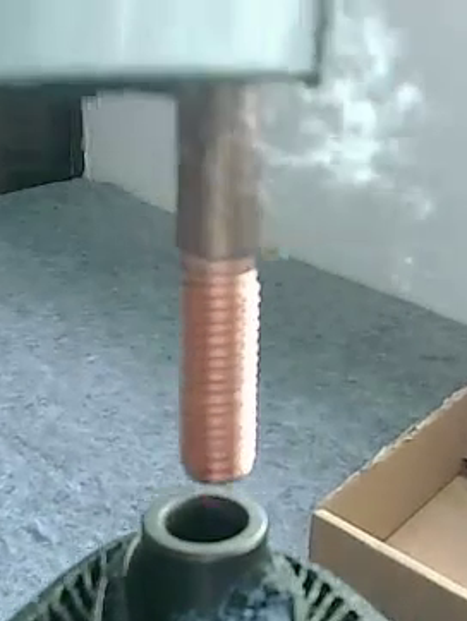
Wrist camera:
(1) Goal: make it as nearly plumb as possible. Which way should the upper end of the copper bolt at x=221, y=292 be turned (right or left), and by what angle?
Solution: Turn it 2° right
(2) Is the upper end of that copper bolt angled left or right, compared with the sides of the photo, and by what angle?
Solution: 0°
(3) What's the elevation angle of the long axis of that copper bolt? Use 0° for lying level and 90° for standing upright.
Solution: 76°
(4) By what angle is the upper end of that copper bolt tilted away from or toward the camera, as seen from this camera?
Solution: 11° toward
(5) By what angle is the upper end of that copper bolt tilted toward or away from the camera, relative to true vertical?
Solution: 14° away
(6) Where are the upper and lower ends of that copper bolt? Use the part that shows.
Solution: x=219, y=84 and x=222, y=482
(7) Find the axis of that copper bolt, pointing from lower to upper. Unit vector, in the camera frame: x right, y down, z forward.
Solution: [0.00, -0.98, -0.20]
